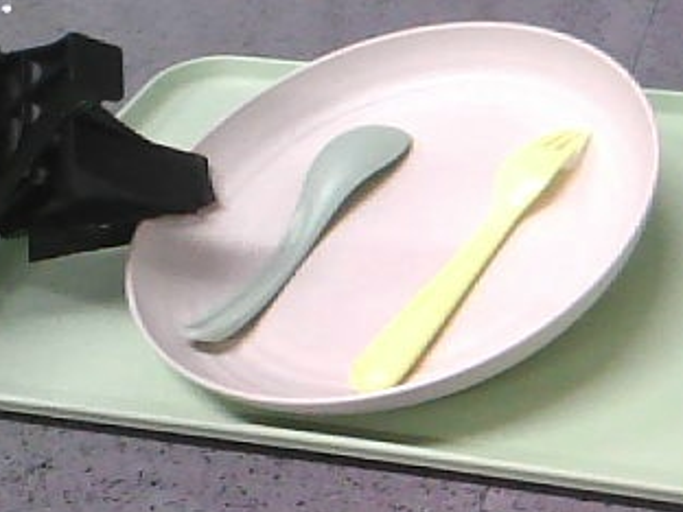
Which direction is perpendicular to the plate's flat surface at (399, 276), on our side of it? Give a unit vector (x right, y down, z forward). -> [-0.17, -0.76, -0.62]
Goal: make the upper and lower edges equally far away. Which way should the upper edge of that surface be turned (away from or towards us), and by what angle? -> Turn it 50° towards us.
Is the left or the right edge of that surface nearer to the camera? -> Right.
